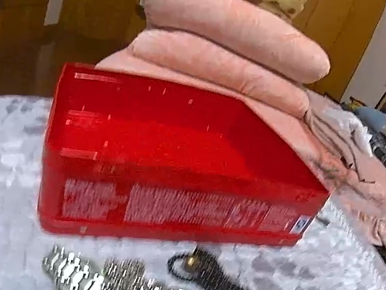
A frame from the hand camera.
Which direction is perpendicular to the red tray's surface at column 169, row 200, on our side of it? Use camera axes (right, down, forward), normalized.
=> x=0.29, y=0.48, z=-0.83
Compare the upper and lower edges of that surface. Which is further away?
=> the lower edge
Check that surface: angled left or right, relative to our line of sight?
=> right
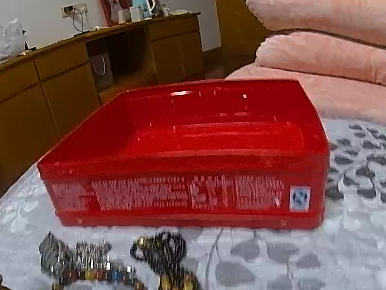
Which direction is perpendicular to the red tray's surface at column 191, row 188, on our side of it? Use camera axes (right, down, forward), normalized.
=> x=-0.18, y=0.41, z=-0.89
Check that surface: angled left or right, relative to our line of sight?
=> left
